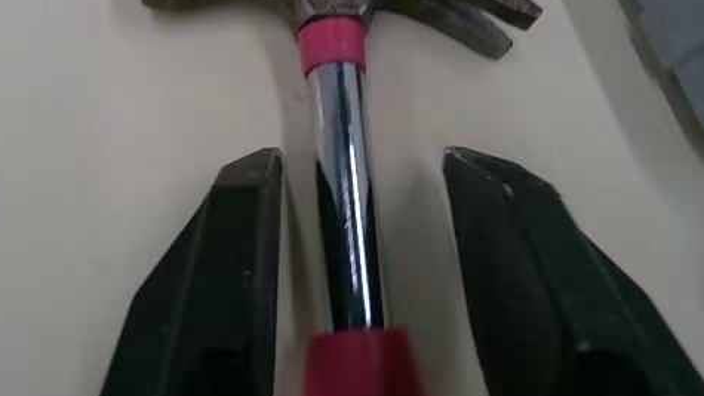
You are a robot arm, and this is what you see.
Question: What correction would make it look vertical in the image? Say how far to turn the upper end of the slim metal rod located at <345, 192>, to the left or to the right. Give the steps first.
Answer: Ends: upper <331, 63>; lower <359, 329>
Result: turn it right by 6°

